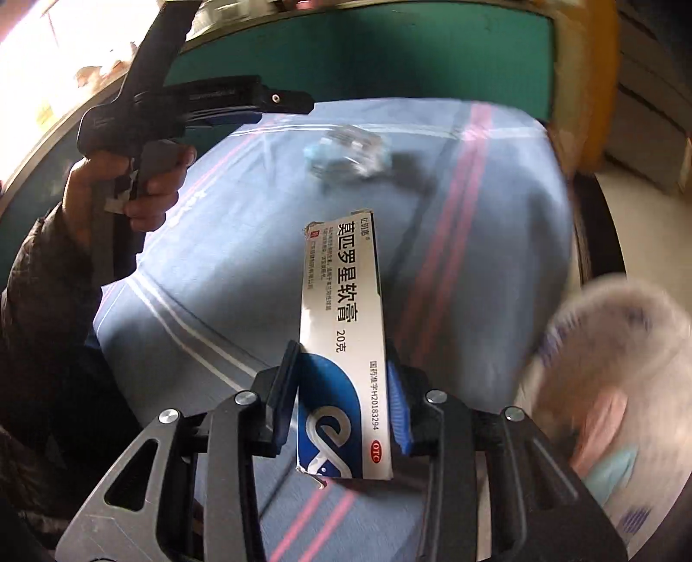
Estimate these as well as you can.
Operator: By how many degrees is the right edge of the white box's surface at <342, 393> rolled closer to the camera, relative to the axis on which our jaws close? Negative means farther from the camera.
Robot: 21
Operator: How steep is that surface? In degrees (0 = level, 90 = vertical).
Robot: 10°.
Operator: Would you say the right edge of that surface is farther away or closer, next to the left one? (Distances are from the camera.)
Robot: Closer.
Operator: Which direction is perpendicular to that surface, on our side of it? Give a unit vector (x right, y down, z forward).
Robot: [-0.34, -0.42, -0.84]
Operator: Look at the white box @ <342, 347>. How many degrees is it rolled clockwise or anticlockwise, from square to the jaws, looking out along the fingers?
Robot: Clockwise by 1°.
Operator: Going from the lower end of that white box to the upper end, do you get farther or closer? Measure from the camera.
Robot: Farther.
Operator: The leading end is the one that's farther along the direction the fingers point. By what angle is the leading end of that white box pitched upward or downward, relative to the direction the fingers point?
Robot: Upward by 47°.
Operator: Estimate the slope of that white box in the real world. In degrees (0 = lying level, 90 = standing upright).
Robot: 6°.
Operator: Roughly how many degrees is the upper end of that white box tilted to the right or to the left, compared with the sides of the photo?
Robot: To the right by 1°.
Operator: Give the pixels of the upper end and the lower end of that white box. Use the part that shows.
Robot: <344, 211> and <341, 481>
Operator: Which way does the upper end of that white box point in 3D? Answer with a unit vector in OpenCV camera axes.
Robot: [0.01, -0.88, 0.48]
